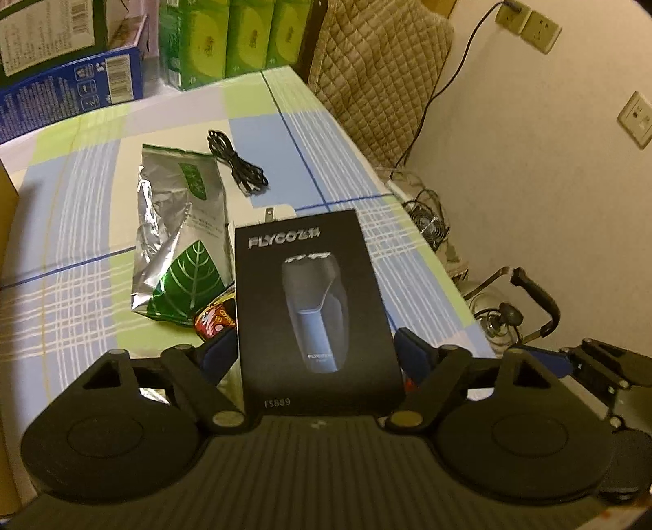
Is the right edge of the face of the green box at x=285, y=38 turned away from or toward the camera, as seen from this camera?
away

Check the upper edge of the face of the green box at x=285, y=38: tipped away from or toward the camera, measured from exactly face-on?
toward

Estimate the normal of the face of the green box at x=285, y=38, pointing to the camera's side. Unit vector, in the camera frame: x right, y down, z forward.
x=0.69, y=0.68, z=-0.23

